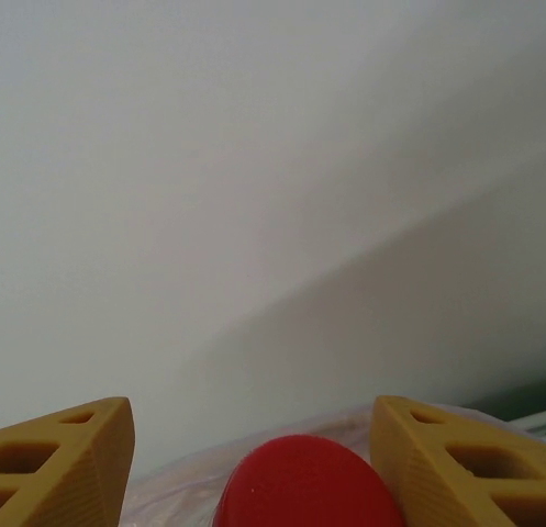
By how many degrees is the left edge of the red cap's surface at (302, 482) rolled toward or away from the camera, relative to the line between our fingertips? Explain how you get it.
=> Normal (right, down, forward): (0.12, -0.83, -0.54)
Line between the fingertips: (1.00, 0.00, 0.04)
Result: 6 deg toward the camera
